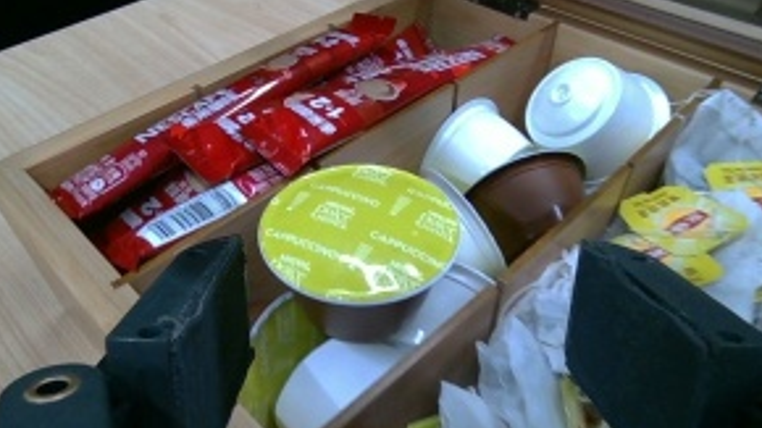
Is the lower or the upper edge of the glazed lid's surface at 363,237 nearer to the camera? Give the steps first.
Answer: Normal (right, down, forward): x=-0.03, y=-0.73, z=-0.69
Result: the lower edge
